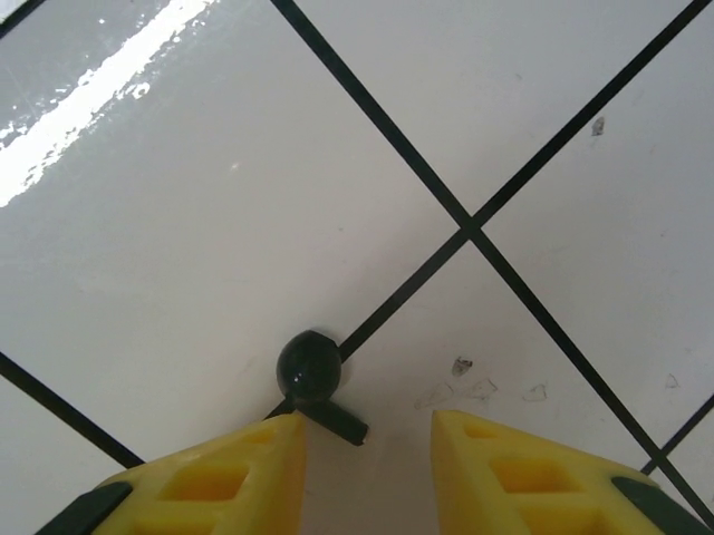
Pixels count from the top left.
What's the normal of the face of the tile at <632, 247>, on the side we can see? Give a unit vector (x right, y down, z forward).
x=0.21, y=0.13, z=-0.97
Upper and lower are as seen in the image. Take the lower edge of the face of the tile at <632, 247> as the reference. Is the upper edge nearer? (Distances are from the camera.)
Yes.
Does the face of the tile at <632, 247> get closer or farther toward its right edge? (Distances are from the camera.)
Farther.
